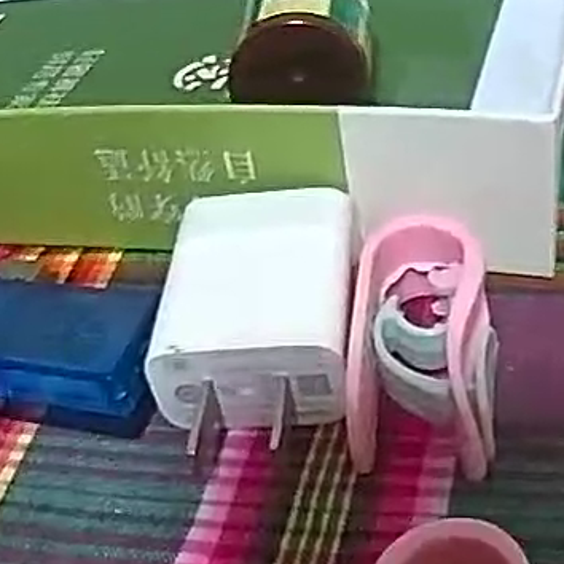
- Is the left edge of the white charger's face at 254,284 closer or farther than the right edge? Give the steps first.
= Normal (right, down, forward): [-0.18, -0.72, -0.67]
Result: farther
